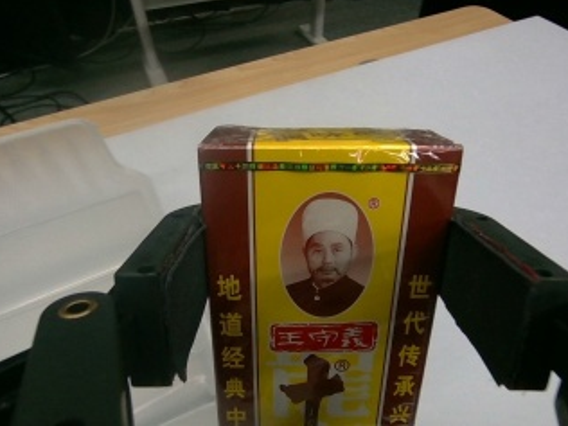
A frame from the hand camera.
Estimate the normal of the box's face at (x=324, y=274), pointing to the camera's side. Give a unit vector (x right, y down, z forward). x=-0.01, y=0.32, z=-0.95
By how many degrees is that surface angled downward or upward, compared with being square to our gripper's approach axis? Down by 1 degree.
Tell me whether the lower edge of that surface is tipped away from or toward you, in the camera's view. Away.
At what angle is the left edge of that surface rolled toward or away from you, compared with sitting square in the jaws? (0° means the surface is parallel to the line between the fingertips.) 0 degrees.
